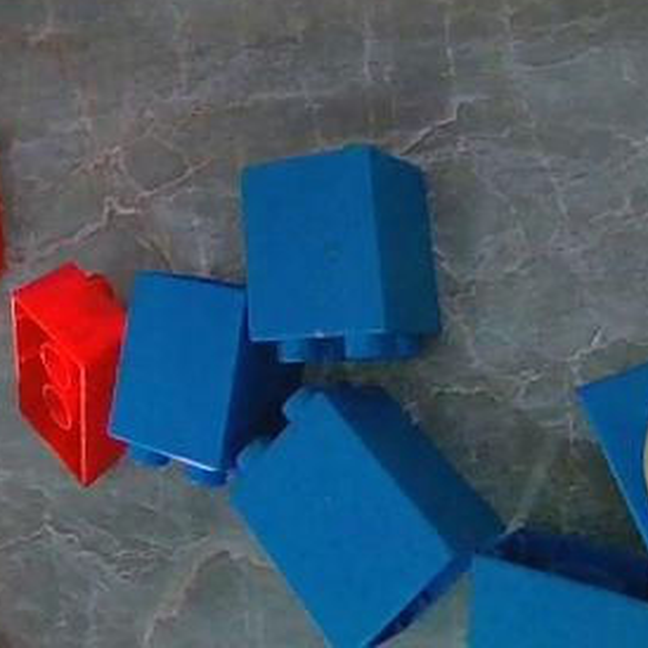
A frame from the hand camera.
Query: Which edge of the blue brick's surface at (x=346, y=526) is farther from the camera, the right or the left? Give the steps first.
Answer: Normal (right, down, forward): x=-0.45, y=-0.01, z=-0.89
Result: Left.
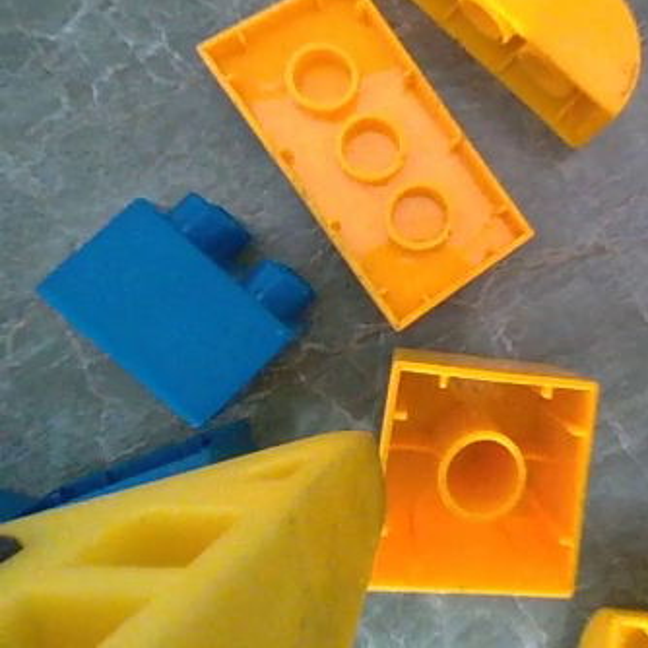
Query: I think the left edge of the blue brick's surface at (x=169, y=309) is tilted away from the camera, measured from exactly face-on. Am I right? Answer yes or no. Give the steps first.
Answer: Normal (right, down, forward): x=-0.08, y=0.03, z=-1.00
Result: Yes.
